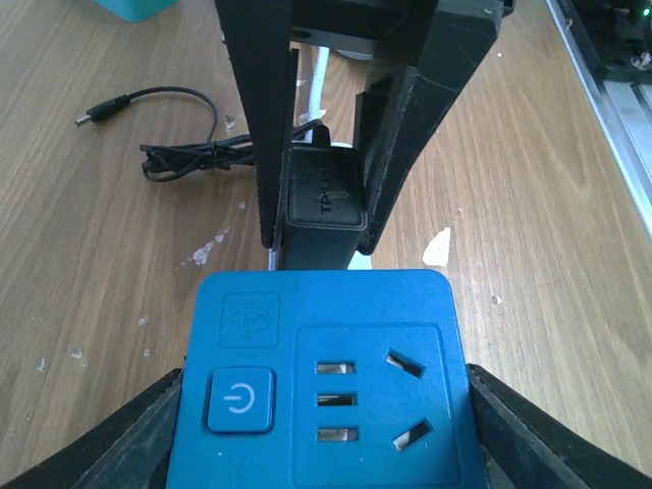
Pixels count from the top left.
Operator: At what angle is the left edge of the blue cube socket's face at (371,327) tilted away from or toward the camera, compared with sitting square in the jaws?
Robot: Toward by 1°
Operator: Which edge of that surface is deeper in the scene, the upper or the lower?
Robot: Upper
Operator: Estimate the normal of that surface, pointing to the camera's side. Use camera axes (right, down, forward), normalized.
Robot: (0.01, -0.50, -0.87)
